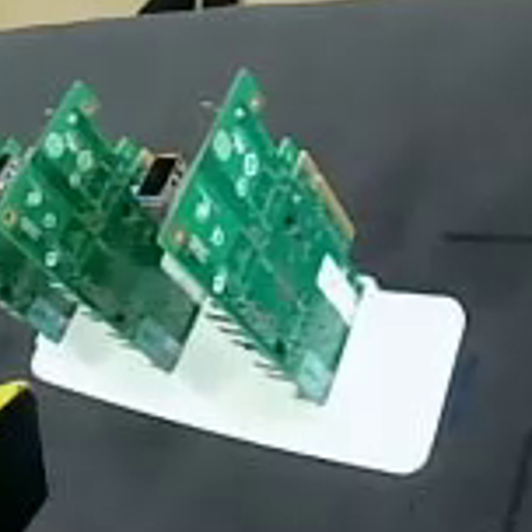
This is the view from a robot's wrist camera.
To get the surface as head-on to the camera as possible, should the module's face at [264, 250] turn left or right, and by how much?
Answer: turn it left by 57°
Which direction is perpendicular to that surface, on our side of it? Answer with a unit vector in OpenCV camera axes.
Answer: x=0.84, y=0.10, z=-0.53
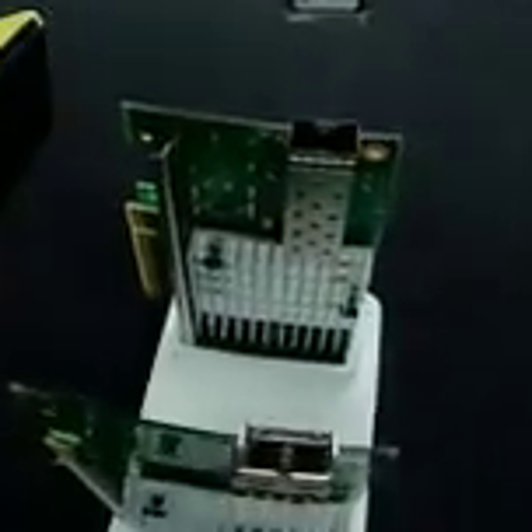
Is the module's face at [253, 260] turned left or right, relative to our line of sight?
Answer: left
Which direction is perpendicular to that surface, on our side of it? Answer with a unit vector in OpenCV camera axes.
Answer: x=-0.19, y=0.81, z=-0.55
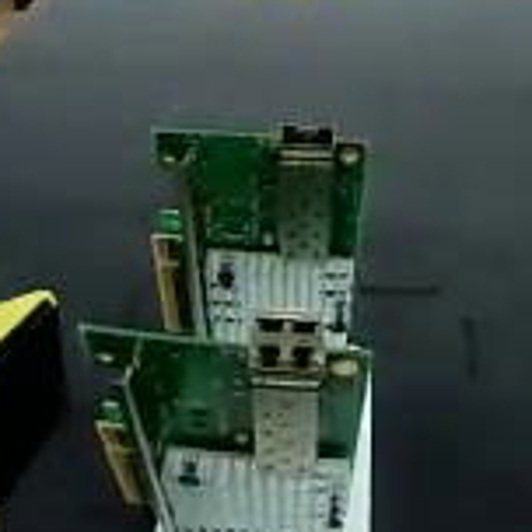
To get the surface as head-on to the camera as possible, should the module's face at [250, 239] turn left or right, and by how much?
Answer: turn it right by 10°
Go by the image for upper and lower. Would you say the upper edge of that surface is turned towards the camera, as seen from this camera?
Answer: yes
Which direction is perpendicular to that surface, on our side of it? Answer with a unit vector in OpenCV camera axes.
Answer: x=-0.12, y=0.62, z=-0.77
